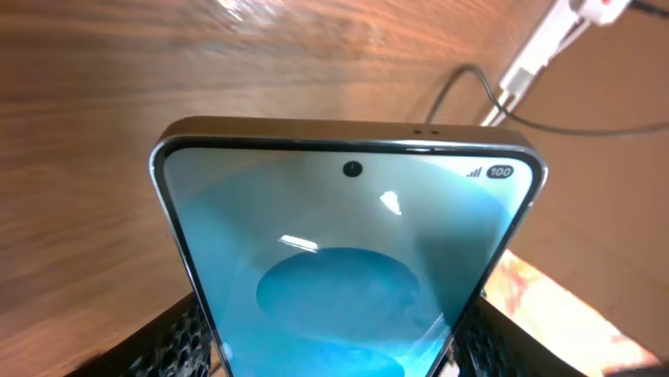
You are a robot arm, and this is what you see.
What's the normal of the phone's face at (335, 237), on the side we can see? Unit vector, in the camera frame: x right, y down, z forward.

x=0.02, y=0.59, z=-0.81

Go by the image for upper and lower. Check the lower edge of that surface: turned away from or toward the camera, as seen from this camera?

Away from the camera

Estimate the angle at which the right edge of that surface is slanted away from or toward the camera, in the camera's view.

Away from the camera by 2 degrees

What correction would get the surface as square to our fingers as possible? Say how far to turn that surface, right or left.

Turn it left by 2 degrees

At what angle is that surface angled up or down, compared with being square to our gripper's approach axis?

Down by 10 degrees

